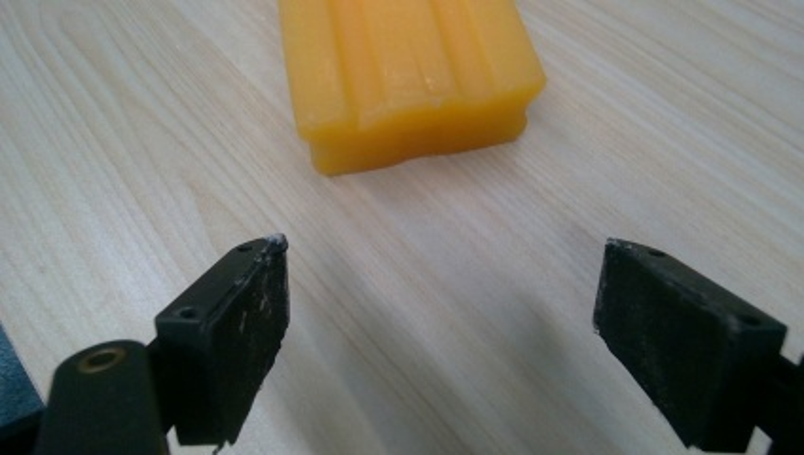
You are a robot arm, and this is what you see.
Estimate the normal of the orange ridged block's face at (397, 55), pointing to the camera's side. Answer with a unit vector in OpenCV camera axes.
(-0.01, -0.32, -0.95)
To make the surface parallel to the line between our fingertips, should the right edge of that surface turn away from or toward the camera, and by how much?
turn it away from the camera by 1 deg
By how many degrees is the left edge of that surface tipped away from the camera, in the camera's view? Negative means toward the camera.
1
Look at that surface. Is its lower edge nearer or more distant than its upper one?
nearer
